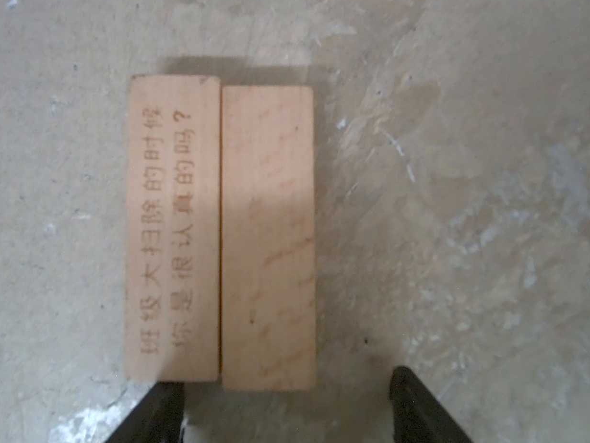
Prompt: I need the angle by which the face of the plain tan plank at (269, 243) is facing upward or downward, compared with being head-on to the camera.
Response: Downward by 5 degrees.

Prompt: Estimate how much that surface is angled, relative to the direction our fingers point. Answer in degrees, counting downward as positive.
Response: -28

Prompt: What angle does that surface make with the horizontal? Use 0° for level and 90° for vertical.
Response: 0 degrees.

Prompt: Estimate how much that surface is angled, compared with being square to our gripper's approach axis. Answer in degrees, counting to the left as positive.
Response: 0

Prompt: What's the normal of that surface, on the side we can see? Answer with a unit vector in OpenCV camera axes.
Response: [0.04, 0.03, -1.00]

